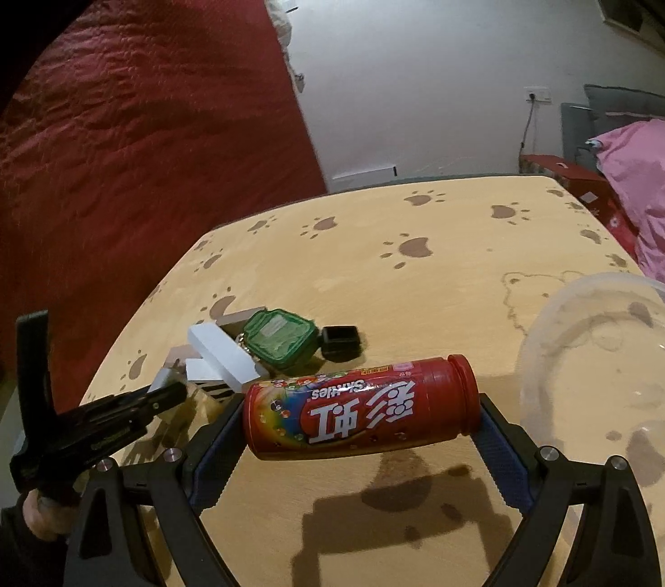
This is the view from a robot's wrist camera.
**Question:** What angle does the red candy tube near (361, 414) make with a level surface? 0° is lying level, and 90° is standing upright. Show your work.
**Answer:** Ends: right (478, 390); left (243, 426)
Axis, left to right (right, down, forward): [0.99, -0.16, -0.06]
Up: [-0.31, -0.74, -0.59]
Result: 9 degrees

